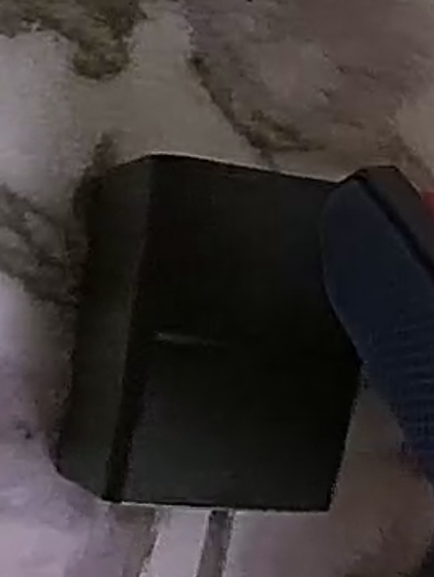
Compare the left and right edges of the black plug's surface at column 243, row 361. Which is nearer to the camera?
Left.
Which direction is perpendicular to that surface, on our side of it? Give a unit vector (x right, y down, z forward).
x=0.40, y=0.05, z=-0.91
